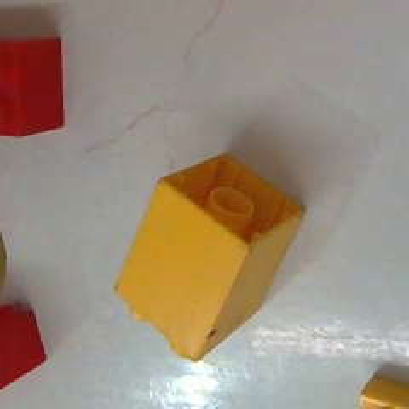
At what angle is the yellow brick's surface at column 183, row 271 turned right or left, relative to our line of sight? left by 38 degrees
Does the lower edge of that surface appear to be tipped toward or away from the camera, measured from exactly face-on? away
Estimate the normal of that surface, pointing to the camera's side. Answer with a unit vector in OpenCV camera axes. (-0.57, 0.25, -0.79)
